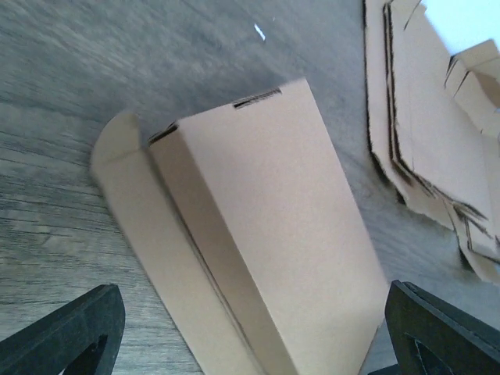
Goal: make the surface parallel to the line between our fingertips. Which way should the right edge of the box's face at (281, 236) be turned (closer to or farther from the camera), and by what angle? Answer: Turn it closer to the camera by 44°.
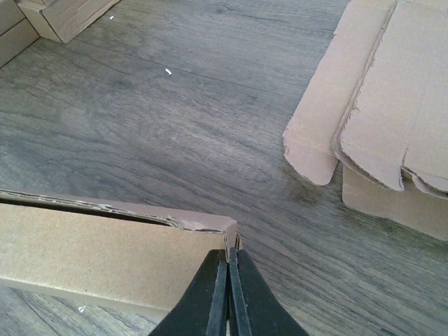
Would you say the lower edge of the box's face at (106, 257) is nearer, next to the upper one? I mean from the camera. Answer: Yep.
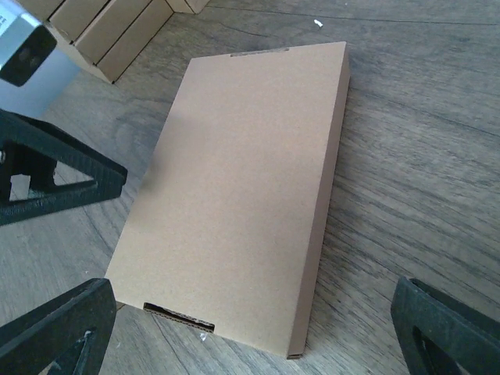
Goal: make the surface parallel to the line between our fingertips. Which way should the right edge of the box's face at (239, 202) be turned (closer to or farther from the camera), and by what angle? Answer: Turn it farther from the camera by 21°.
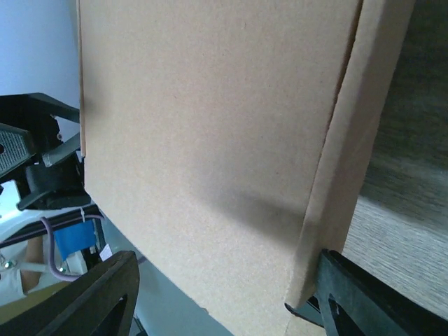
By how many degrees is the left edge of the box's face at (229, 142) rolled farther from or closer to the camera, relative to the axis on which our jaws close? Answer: Farther by 45°.
